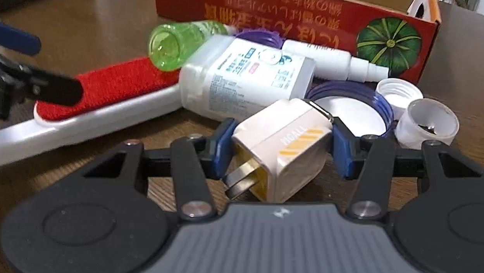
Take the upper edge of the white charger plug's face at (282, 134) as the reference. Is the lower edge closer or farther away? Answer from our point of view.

closer

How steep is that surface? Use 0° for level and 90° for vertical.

5°

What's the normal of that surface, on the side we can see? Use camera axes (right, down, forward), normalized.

(0.00, -0.62, -0.79)

